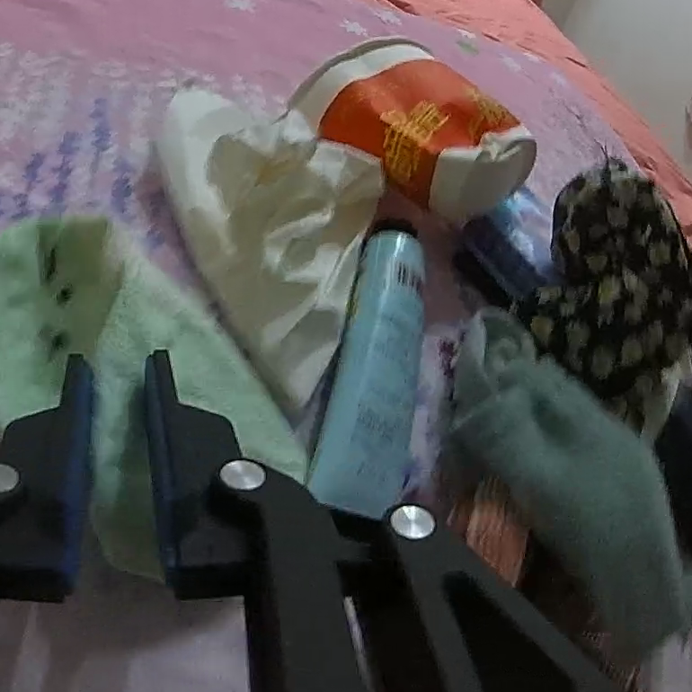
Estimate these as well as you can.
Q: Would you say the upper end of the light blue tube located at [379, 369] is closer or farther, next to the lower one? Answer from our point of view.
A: Farther
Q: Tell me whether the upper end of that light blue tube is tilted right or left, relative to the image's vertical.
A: Right
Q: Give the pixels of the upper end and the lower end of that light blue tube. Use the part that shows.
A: [394, 221] and [351, 514]
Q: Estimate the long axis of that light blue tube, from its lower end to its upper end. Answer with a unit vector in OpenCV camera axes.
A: (0.14, -0.85, 0.50)
